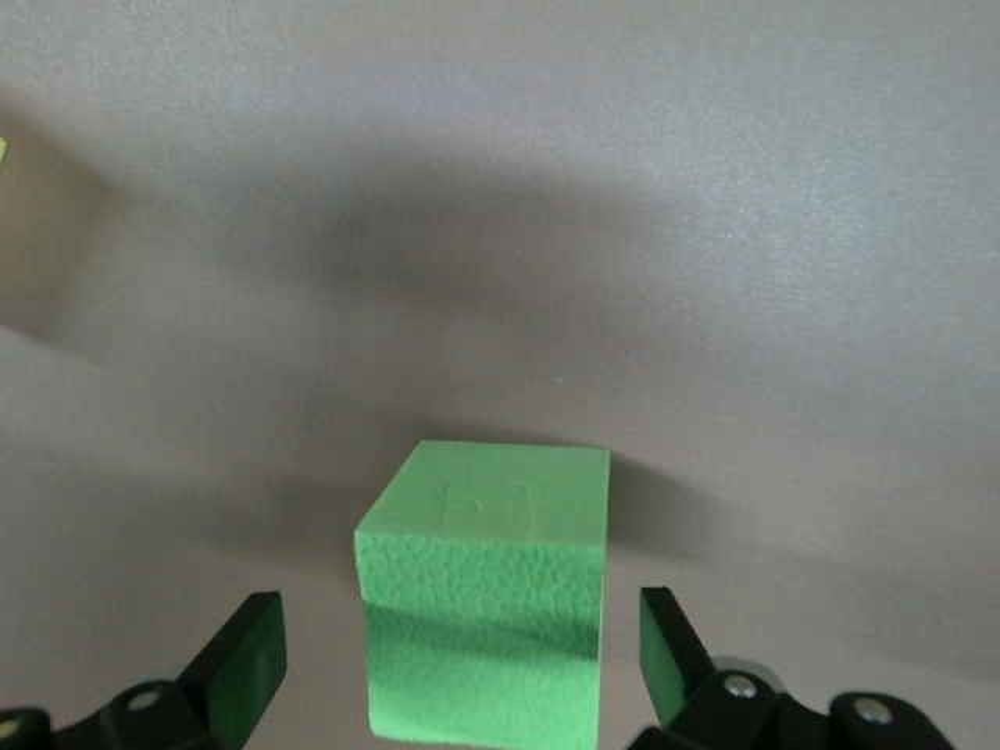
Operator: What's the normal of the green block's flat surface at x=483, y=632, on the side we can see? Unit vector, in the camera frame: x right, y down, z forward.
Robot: (-0.16, 0.25, -0.96)
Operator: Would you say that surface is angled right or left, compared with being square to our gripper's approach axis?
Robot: left
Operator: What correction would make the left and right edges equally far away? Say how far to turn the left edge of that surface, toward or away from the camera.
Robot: turn it toward the camera by 13°
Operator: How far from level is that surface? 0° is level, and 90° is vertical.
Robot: 1°
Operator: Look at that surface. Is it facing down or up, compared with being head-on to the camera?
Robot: down
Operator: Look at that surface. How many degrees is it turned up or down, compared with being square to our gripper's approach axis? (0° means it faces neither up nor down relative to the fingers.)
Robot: down by 8°
